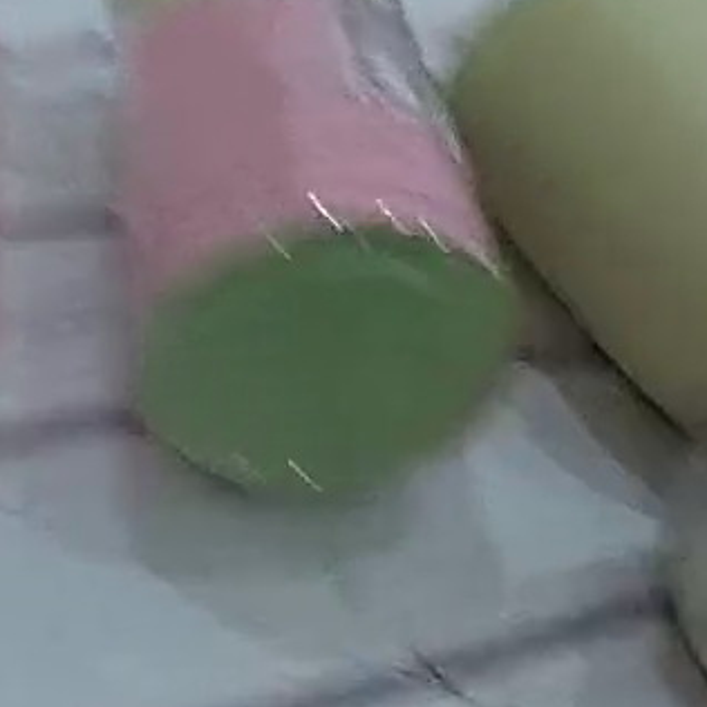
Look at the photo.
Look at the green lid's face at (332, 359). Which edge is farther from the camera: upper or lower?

lower

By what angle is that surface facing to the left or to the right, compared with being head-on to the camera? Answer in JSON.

{"direction": "right", "degrees": 13}

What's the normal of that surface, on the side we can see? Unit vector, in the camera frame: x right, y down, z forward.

[0.19, 0.63, -0.75]

